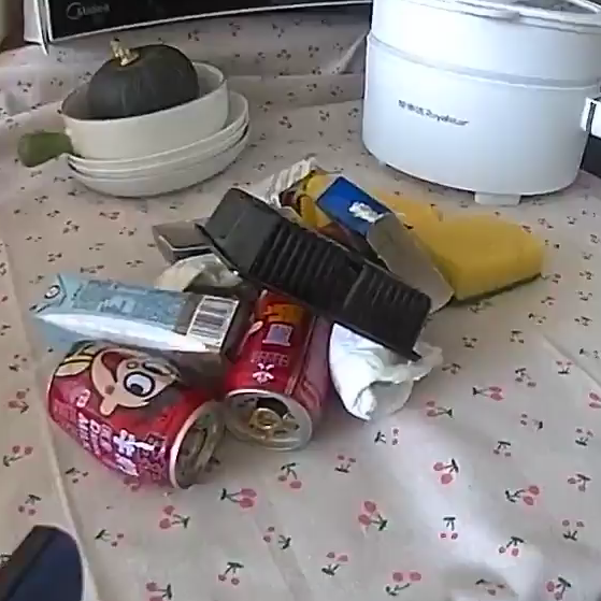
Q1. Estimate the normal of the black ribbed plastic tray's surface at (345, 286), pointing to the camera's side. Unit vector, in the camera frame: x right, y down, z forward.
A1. (0.46, 0.05, -0.89)

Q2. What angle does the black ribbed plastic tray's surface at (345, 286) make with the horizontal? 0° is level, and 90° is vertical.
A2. 60°

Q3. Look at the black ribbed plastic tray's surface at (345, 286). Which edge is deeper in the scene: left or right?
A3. the right edge

